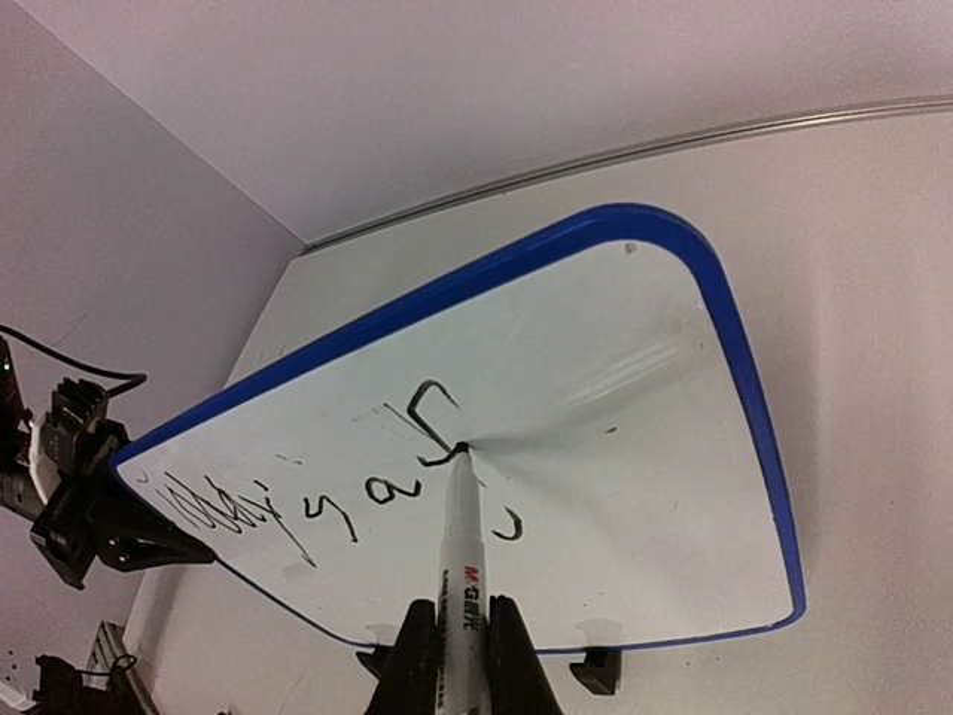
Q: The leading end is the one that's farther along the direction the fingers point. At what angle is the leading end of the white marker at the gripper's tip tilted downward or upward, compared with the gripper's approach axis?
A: Down by 5°.
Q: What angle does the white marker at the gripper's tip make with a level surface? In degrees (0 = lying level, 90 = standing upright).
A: 23°.
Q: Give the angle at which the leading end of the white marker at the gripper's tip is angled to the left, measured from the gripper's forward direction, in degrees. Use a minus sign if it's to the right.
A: 0
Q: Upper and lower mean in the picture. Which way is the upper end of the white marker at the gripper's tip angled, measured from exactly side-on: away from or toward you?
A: Away.
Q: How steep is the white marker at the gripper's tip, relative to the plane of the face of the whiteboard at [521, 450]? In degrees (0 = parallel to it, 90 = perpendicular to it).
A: 66°.
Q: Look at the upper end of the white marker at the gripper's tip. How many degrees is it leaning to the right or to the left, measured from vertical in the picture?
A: 0°.
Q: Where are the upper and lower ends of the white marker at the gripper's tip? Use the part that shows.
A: [461, 449] and [463, 714]
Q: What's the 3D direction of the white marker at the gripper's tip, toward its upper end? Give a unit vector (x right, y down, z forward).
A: [-0.03, -0.37, 0.93]
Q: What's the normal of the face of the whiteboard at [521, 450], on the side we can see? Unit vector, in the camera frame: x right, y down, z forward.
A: [-0.21, 0.65, -0.73]
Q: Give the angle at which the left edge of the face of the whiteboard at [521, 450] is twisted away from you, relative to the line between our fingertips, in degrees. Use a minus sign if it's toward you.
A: 13
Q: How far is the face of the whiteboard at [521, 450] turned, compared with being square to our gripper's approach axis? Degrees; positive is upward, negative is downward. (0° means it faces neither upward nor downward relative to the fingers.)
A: -16
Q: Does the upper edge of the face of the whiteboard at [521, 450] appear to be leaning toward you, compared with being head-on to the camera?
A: Yes.
